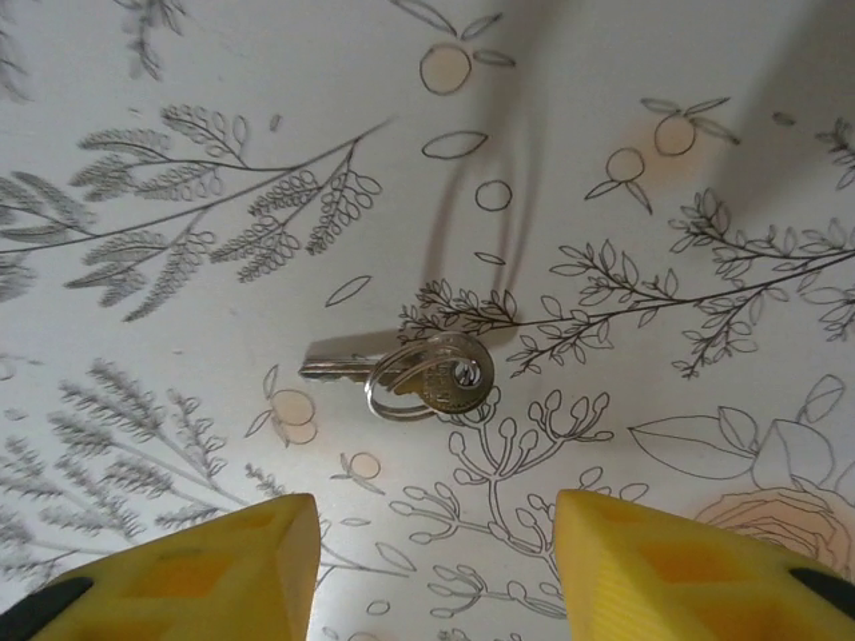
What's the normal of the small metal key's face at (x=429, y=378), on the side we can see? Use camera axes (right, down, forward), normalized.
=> (-0.23, 0.11, -0.97)
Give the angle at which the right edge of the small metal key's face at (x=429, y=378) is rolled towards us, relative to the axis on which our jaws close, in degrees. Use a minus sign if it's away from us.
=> 13
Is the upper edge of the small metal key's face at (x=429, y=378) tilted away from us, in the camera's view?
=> no
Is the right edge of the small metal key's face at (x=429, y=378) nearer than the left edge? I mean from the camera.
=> yes
